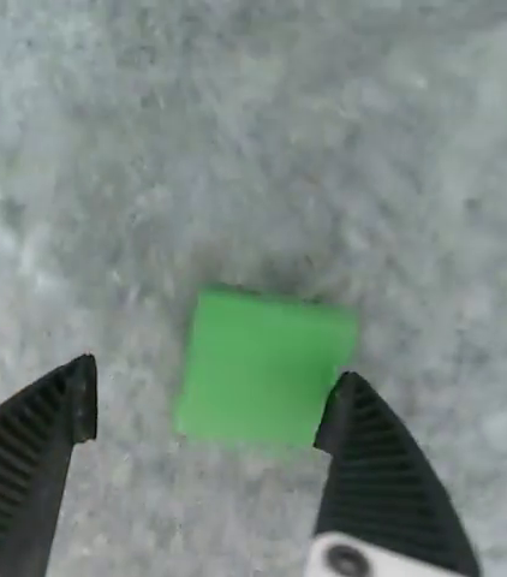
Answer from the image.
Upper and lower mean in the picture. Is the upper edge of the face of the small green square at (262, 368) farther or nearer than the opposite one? Nearer
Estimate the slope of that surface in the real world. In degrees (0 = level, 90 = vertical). 4°
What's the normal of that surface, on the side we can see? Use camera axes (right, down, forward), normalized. x=0.11, y=0.29, z=-0.95
